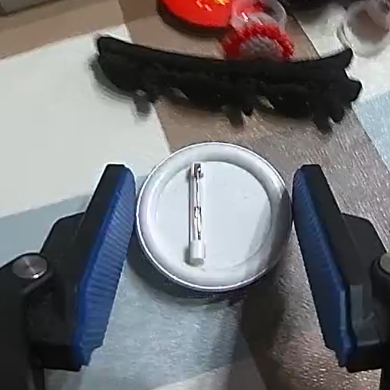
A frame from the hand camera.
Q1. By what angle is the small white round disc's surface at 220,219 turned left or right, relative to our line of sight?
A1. 0 deg

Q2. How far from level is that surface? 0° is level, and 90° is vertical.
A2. 6 deg

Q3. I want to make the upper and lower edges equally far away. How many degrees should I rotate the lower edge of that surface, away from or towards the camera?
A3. Turn it 12 deg away from the camera

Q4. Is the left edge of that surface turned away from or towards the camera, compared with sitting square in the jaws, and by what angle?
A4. 2 deg away

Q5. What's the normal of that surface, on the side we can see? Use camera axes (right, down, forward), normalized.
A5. [-0.05, -0.26, -0.97]

